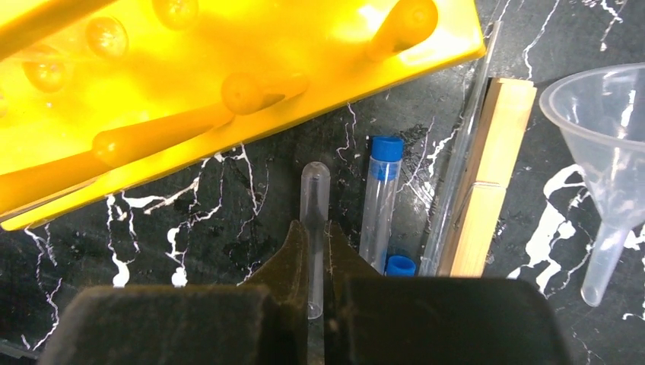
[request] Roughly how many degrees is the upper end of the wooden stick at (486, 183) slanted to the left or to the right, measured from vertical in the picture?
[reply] 18° right
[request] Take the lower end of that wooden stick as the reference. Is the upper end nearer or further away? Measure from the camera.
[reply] Nearer
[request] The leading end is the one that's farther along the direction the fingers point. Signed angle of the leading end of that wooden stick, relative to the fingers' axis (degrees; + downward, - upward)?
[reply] -59
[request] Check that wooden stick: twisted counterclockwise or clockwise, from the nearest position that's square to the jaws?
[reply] CW
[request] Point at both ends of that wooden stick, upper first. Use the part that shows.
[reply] (519, 80) and (454, 279)
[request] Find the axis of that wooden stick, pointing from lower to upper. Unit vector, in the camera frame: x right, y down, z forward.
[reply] x=0.15, y=-0.94, z=-0.32
